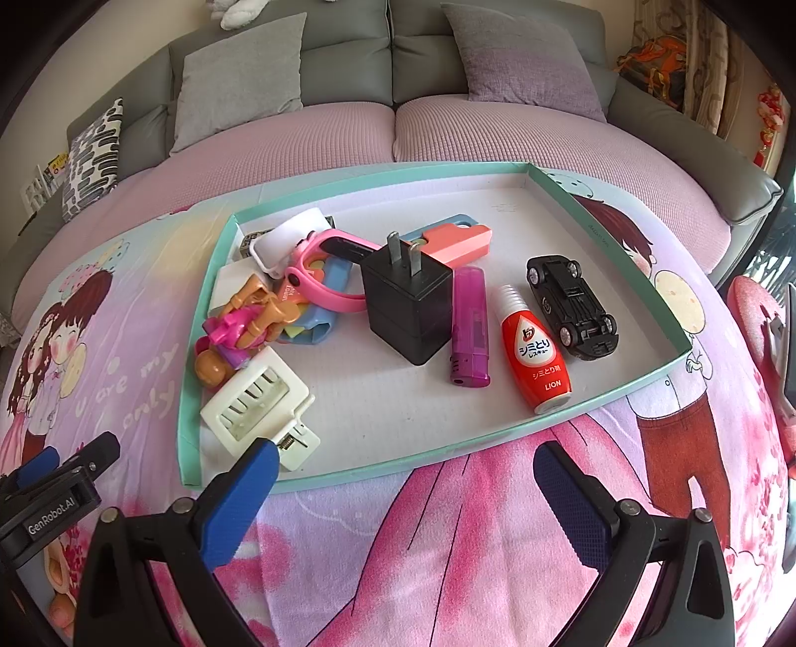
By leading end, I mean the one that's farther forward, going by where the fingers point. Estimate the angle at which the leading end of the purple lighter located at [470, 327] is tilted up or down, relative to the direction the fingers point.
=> 44 deg up.
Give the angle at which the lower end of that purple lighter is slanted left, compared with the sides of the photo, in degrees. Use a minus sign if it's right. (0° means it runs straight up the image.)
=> -1
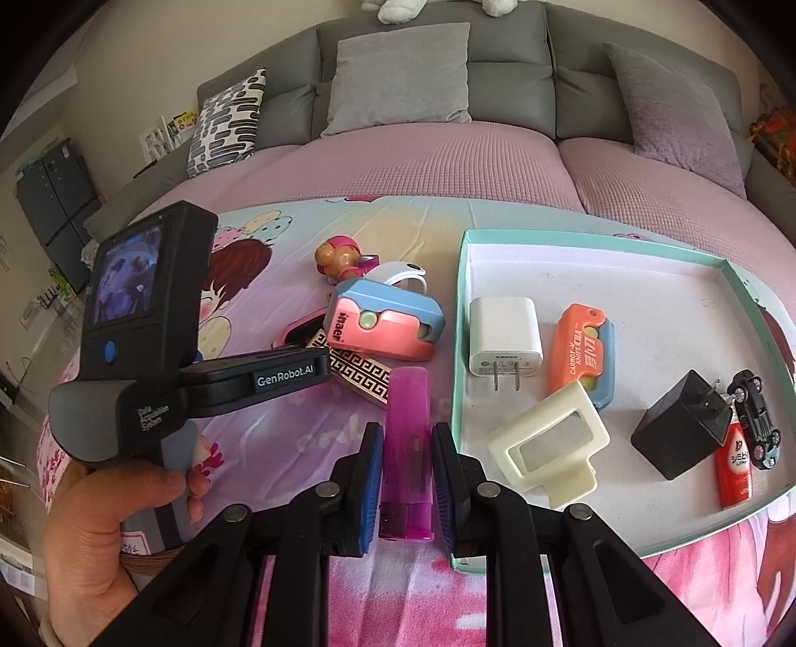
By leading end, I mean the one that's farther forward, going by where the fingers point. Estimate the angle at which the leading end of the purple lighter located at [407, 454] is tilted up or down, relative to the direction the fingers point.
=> 39 deg up.
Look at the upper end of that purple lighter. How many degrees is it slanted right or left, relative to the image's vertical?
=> 2 deg right.
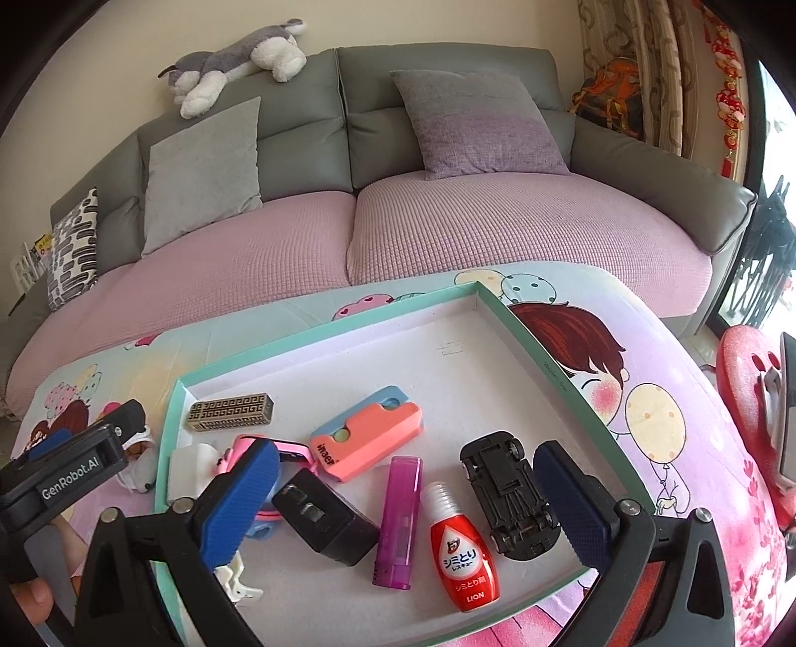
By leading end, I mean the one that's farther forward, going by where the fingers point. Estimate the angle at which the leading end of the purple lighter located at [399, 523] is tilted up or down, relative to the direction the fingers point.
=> 31 deg up.
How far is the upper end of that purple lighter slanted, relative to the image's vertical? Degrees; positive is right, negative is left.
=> 9
